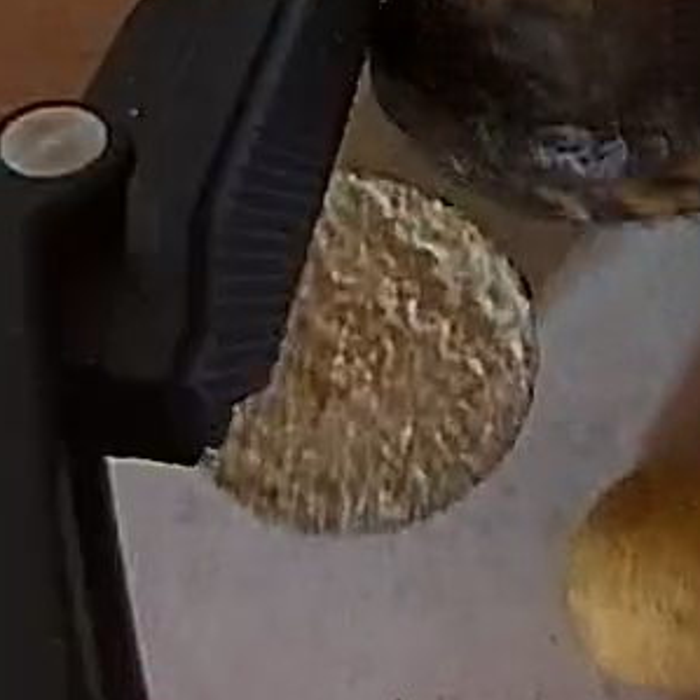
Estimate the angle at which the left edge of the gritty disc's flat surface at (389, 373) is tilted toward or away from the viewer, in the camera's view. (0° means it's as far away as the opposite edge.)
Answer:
toward by 19°
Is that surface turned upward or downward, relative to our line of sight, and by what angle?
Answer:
down by 7°
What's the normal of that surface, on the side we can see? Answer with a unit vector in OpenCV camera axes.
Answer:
[0.30, 0.10, -0.95]
